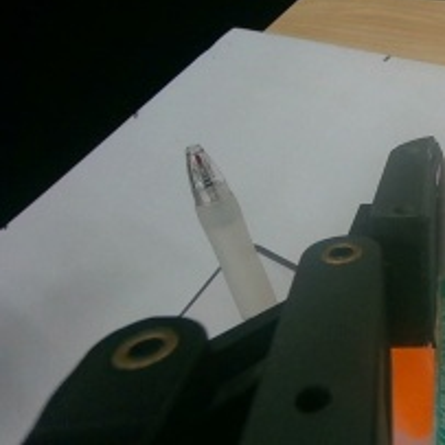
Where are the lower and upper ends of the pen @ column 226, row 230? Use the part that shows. column 261, row 311 and column 190, row 146
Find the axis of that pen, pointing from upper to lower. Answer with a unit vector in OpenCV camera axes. [0.36, 0.90, 0.24]
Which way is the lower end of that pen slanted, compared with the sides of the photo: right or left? Right
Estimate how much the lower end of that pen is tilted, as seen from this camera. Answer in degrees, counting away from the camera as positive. 16
